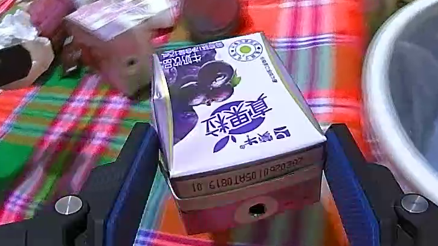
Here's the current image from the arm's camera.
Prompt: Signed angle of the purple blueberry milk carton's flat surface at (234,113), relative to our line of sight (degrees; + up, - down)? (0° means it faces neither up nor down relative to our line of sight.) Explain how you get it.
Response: Normal (right, down, forward): (-0.15, -0.66, -0.73)
Result: 43

